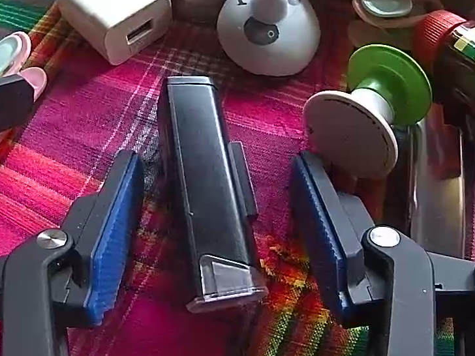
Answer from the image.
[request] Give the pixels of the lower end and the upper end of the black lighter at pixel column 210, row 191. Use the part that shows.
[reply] column 235, row 307 and column 187, row 74
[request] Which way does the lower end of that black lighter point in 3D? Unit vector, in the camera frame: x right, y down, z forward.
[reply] x=0.22, y=0.89, z=-0.39
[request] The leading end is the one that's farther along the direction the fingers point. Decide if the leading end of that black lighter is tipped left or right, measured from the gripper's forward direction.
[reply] left
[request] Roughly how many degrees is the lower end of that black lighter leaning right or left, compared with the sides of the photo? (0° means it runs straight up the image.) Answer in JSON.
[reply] {"direction": "right", "degrees": 12}
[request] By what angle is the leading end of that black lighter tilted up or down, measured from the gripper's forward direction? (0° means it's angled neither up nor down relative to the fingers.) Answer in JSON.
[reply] {"direction": "up", "degrees": 34}
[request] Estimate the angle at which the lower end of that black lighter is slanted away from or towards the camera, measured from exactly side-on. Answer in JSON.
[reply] {"direction": "towards", "degrees": 24}
